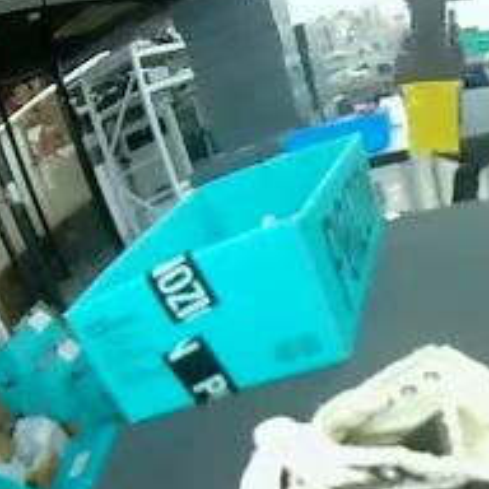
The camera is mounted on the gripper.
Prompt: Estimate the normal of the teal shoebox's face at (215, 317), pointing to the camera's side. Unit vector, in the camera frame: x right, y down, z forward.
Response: x=-0.27, y=0.38, z=-0.89

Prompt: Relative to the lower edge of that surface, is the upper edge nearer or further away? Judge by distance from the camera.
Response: Nearer

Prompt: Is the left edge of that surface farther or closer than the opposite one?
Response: Farther

